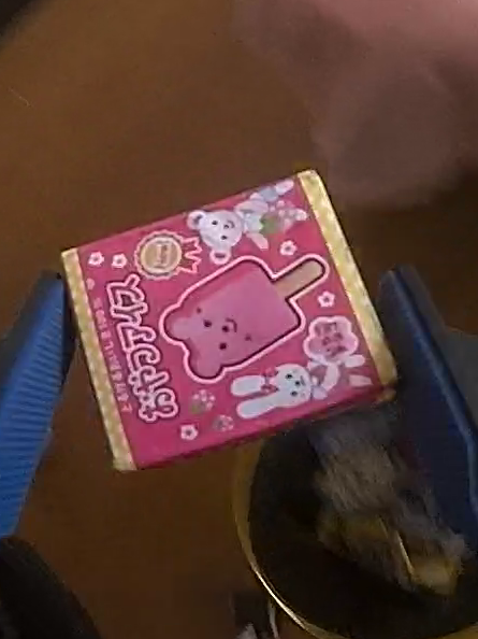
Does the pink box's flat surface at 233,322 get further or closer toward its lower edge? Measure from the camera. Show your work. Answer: Normal (right, down, forward): (-0.08, -0.26, -0.96)
Result: Closer.
